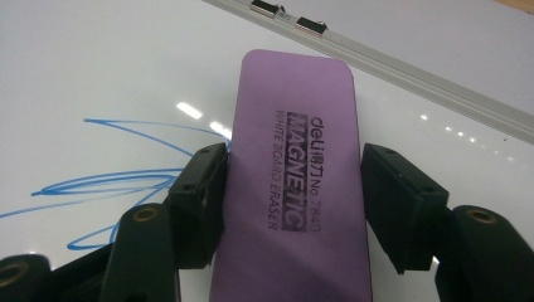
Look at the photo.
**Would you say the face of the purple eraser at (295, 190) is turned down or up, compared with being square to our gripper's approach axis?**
Up

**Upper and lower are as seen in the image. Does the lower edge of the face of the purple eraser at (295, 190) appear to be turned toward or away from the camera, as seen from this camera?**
Toward

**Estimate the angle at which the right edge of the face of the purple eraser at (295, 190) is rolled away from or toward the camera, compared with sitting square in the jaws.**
1 degree away

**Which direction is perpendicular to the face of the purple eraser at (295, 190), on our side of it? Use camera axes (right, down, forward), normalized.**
(0.03, -0.38, -0.92)

